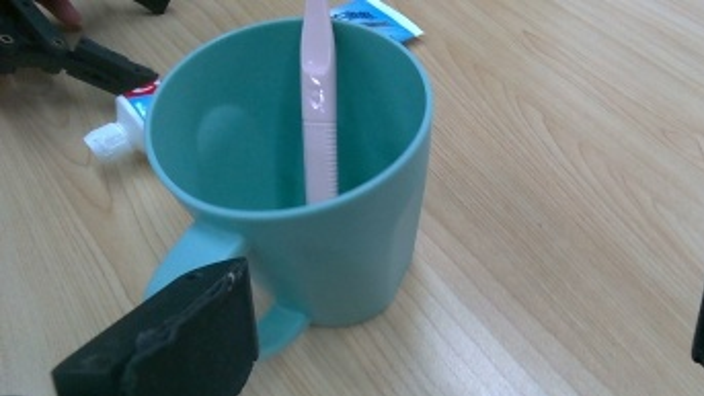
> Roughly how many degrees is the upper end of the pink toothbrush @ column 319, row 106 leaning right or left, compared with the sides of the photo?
2 deg left
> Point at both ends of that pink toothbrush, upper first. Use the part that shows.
column 316, row 0 and column 322, row 202
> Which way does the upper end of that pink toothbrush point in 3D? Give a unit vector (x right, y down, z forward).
[0.00, -0.98, -0.18]
